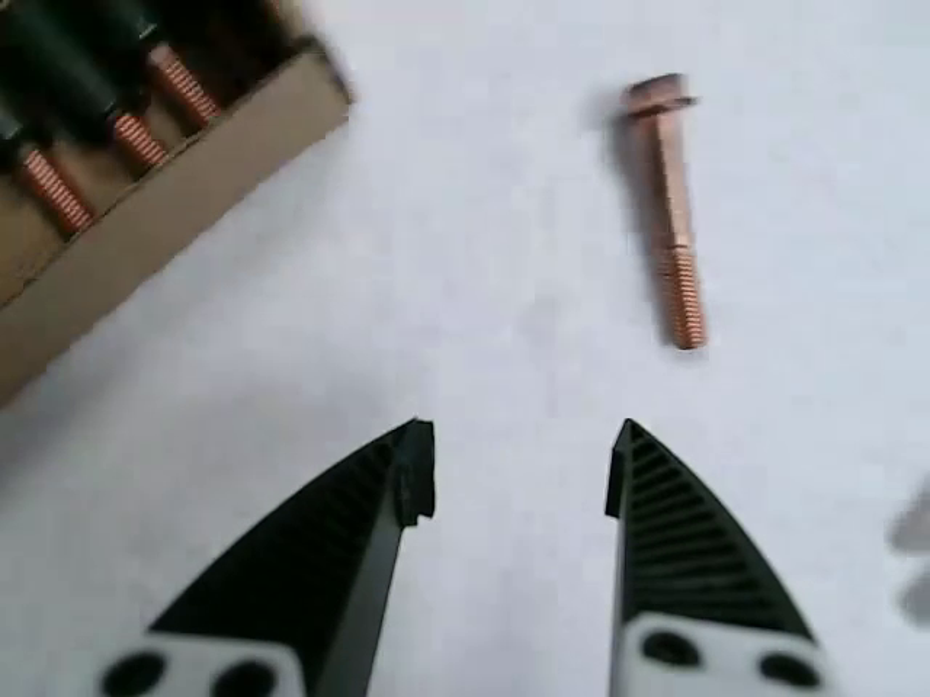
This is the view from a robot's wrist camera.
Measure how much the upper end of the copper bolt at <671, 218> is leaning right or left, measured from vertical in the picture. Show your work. Ends: upper <653, 79>; lower <689, 349>
Result: 8° left
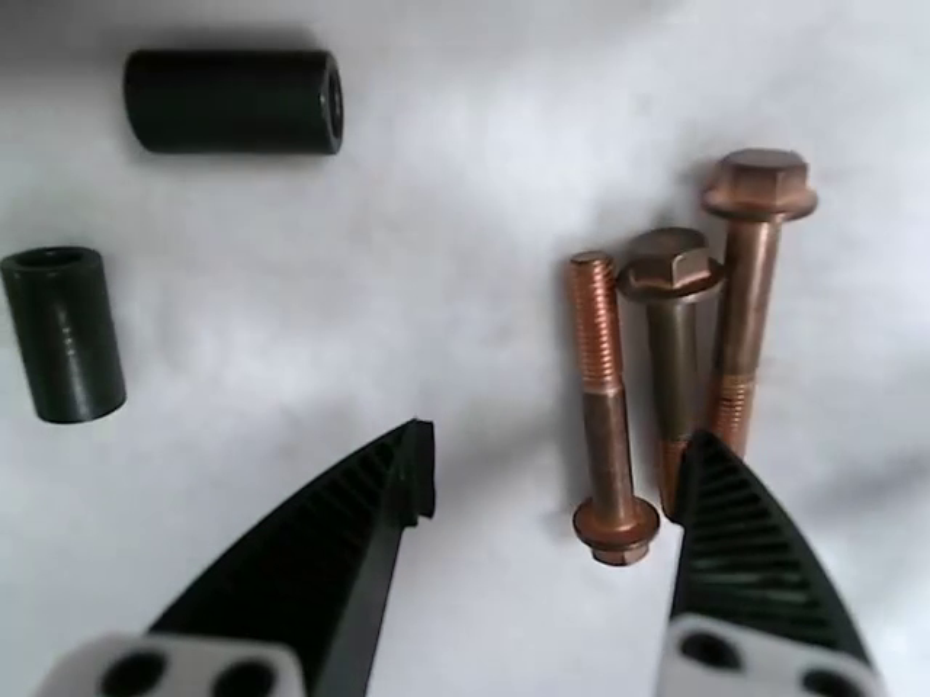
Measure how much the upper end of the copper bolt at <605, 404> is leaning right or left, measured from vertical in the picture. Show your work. Ends: upper <590, 251>; lower <621, 565>
Result: 6° left
